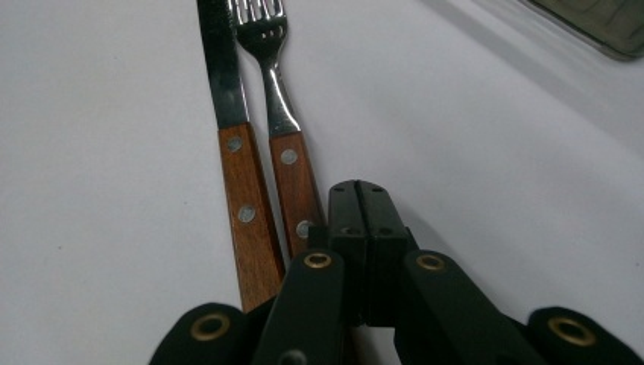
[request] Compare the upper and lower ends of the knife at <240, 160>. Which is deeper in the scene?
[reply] The upper end.
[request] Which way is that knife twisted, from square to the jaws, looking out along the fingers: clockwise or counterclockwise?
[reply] Counterclockwise.
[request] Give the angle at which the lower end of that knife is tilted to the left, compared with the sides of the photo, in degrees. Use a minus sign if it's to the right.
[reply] -11
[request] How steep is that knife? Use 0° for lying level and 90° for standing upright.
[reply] 4°.
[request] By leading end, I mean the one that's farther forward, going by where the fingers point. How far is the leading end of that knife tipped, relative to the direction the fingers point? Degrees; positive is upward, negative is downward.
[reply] 47
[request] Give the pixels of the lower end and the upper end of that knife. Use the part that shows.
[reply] <268, 305> and <209, 0>
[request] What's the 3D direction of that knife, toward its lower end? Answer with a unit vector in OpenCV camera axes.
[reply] [0.27, 0.87, -0.41]
